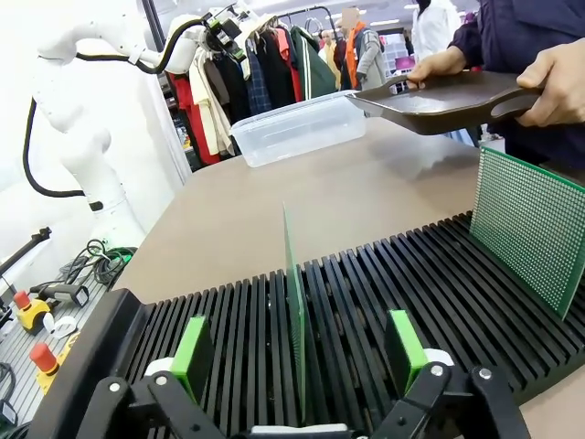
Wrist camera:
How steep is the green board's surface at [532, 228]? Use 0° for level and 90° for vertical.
80°
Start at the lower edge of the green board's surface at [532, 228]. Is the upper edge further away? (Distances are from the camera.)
nope
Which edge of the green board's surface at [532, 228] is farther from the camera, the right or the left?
the left edge
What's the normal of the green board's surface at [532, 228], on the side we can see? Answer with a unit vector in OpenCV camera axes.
x=-0.99, y=0.11, z=-0.05
